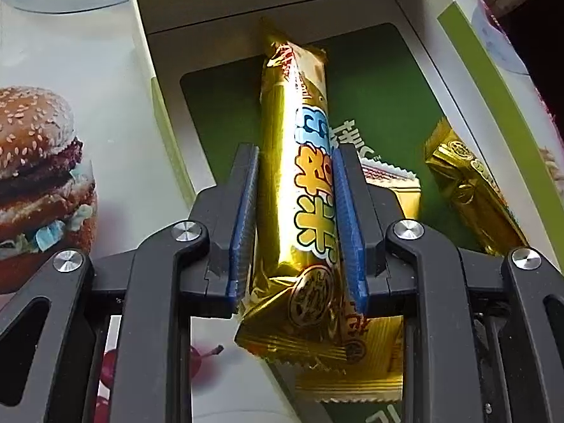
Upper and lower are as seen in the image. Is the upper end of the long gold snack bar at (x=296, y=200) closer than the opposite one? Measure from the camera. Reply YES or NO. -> NO
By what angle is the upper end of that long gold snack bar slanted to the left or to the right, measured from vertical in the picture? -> 0°
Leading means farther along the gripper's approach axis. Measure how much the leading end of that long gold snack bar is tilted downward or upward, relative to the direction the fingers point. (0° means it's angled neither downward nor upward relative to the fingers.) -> 28° upward
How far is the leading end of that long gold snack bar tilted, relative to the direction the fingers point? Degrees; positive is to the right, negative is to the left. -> 1
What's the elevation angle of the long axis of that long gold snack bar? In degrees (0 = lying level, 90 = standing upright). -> 16°
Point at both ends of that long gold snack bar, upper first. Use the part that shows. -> (x=297, y=28) and (x=294, y=369)
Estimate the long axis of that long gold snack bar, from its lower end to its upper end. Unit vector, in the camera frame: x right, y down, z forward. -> (0.03, -0.91, 0.41)
